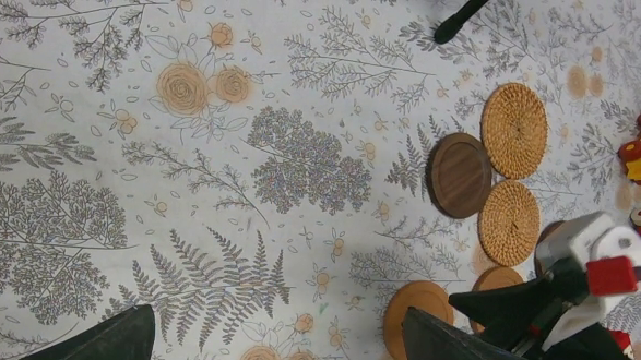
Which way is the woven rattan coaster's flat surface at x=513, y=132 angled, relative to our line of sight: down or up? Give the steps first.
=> Normal (right, down, forward): x=0.49, y=-0.10, z=-0.87
Result: up
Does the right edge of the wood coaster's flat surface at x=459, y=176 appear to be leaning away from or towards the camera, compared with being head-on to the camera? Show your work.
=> Normal (right, down, forward): x=0.50, y=-0.11, z=-0.86
Result: away
